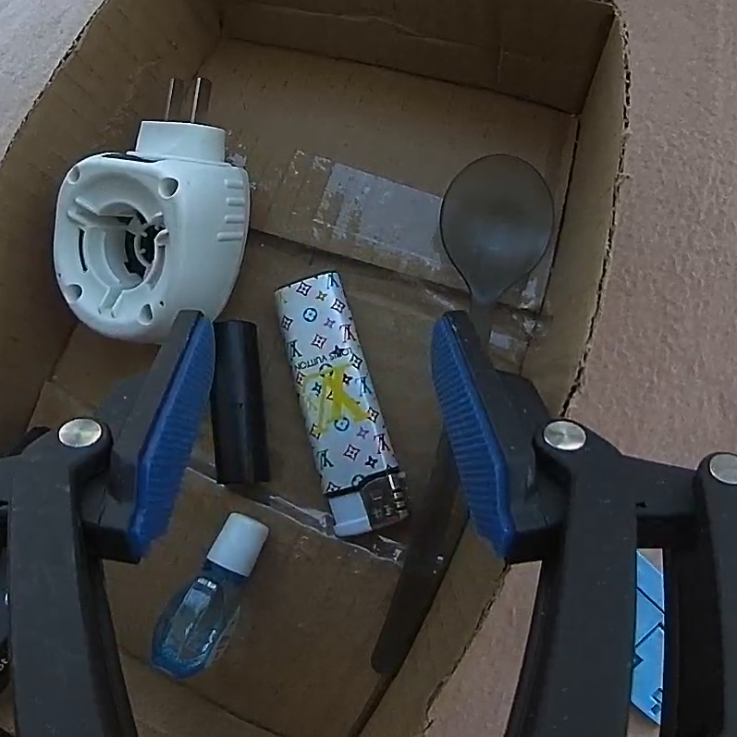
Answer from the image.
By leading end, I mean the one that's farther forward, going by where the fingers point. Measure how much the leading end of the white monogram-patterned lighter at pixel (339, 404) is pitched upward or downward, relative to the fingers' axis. 46° up.
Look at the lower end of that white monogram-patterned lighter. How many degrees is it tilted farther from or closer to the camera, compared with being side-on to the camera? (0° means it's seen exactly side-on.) 6° closer.
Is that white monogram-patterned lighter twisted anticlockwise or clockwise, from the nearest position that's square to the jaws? Anticlockwise.
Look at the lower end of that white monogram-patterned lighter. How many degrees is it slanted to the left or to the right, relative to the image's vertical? 16° right.
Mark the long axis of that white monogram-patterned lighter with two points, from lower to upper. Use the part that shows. (377, 529) and (303, 279)
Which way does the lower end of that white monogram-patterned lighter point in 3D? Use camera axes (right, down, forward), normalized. (0.29, 0.95, -0.14)
